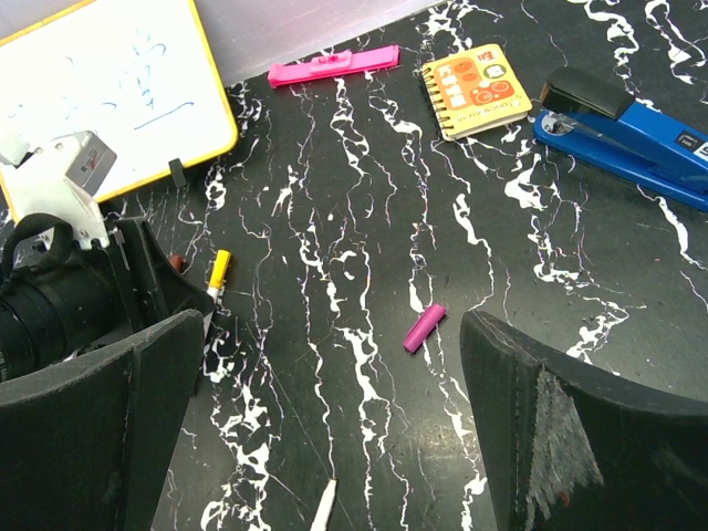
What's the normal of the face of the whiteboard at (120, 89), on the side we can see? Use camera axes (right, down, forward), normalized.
[-0.14, 0.07, -0.99]
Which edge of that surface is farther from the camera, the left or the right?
The left edge.
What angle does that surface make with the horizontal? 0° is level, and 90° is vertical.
32°.
